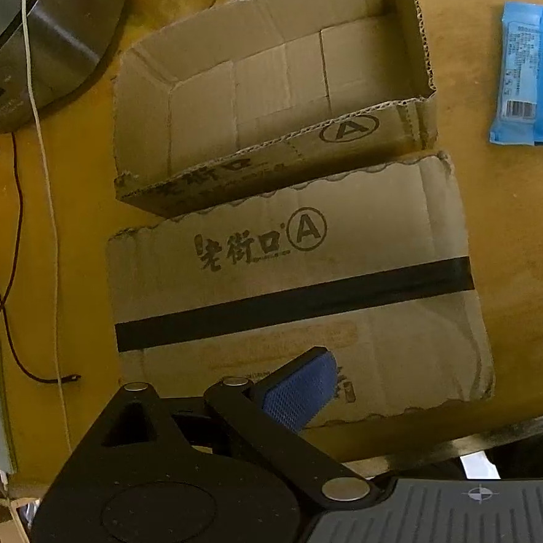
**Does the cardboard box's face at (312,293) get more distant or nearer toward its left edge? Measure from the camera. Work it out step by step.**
Normal (right, down, forward): [-0.37, -0.07, -0.92]
Result: More distant.

